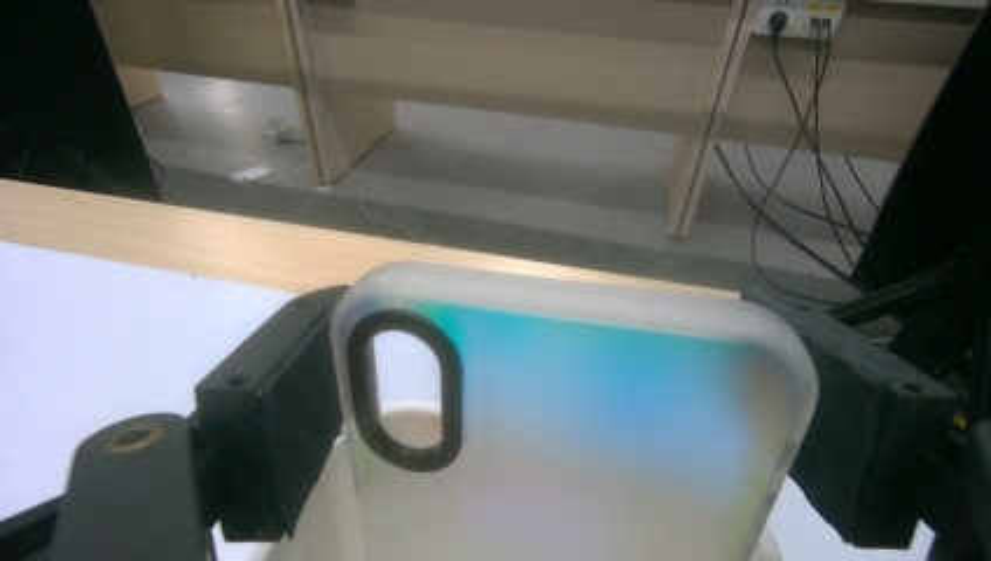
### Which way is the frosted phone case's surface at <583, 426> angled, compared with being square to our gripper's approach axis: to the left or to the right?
Left

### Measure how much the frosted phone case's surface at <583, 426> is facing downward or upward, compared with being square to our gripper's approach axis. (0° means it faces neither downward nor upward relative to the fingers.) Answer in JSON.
{"direction": "down", "degrees": 6}

